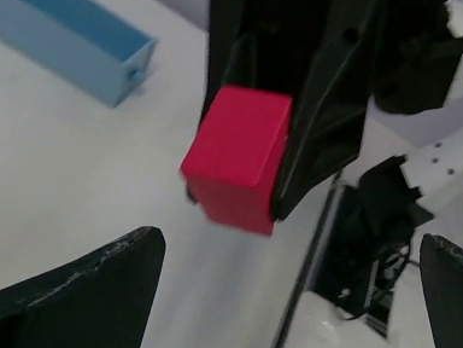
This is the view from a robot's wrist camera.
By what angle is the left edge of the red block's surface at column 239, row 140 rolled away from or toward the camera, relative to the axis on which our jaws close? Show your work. Normal (right, down, forward): (-0.24, -0.47, -0.85)
Line between the fingertips: (0.99, 0.00, -0.16)
Result: 6 deg away from the camera
